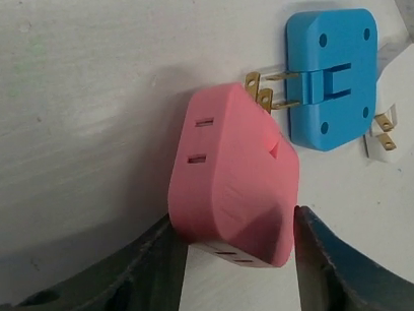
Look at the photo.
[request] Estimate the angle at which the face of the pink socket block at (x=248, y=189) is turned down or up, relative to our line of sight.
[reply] up by 2°
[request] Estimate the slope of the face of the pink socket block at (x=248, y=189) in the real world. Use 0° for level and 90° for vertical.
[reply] 19°
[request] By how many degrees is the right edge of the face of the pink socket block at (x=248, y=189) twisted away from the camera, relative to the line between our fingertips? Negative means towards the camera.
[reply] 57
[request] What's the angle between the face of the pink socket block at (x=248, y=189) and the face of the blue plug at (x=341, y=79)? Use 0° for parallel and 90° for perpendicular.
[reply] 20°
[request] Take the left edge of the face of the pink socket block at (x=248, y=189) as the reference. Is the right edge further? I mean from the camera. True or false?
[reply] true
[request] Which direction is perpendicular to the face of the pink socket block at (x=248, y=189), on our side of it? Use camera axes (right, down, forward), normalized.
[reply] [0.76, -0.06, -0.64]
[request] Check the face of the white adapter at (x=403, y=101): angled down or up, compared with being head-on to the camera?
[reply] down
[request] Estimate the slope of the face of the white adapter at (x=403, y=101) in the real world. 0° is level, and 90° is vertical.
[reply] 1°
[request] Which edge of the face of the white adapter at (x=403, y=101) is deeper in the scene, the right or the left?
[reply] the right edge
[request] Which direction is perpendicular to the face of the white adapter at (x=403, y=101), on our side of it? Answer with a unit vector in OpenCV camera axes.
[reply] [0.58, 0.21, -0.78]
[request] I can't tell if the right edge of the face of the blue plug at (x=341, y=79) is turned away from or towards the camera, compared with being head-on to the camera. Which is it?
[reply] away from the camera
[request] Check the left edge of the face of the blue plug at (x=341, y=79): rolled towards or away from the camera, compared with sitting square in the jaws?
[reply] towards the camera
